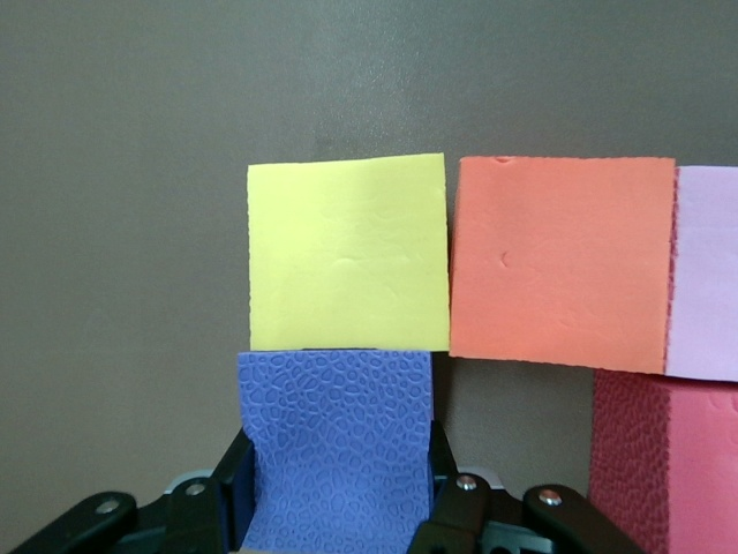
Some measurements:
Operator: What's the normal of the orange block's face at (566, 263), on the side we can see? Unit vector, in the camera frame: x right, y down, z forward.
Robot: (-0.15, -0.02, -0.99)
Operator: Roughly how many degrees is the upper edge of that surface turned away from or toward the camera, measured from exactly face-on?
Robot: Away by 3 degrees
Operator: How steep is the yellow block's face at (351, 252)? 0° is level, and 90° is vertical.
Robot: 1 degree
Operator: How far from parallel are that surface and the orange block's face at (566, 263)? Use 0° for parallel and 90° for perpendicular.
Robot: 1 degree
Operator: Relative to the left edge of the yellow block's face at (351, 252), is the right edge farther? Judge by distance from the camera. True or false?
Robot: False
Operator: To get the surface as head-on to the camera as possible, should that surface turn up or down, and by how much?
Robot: Turn it down by 4 degrees
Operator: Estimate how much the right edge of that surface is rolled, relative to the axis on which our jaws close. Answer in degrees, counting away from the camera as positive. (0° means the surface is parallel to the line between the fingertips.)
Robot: -8
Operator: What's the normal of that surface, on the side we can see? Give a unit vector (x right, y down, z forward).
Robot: (-0.14, -0.01, -0.99)
